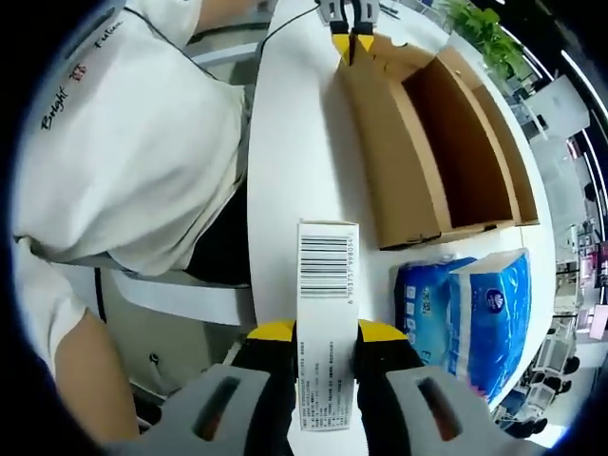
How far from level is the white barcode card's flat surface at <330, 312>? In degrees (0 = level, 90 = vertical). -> 8°
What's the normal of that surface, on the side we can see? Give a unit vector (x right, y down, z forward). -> [0.01, -0.25, -0.97]
